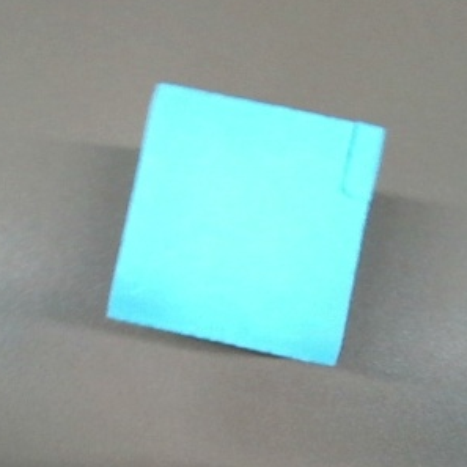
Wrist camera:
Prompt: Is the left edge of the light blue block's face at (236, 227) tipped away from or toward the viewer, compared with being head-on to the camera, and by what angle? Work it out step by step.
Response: Normal (right, down, forward): x=0.03, y=-0.15, z=-0.99
Result: Toward the viewer by 2 degrees

